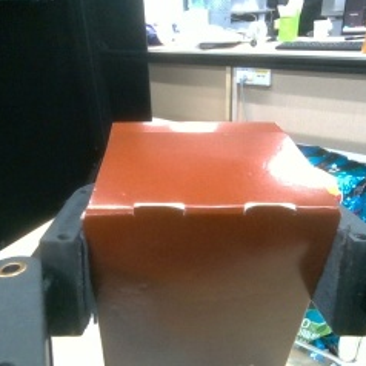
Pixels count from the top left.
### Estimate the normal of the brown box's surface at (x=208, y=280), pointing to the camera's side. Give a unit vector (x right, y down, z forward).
[0.08, 0.47, -0.88]

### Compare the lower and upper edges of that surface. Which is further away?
The lower edge

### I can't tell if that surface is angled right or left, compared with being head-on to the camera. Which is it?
Right

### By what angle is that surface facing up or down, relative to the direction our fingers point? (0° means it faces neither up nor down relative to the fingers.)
Down by 10 deg

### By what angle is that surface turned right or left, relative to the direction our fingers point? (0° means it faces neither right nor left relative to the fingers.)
Right by 2 deg

